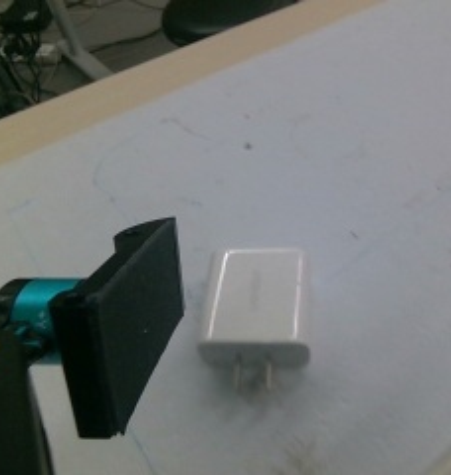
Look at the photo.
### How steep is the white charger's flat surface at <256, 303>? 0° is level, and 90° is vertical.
2 deg.

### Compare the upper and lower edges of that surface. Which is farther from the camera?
The upper edge.

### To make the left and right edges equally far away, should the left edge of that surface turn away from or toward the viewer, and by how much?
Turn it toward the viewer by 8 deg.

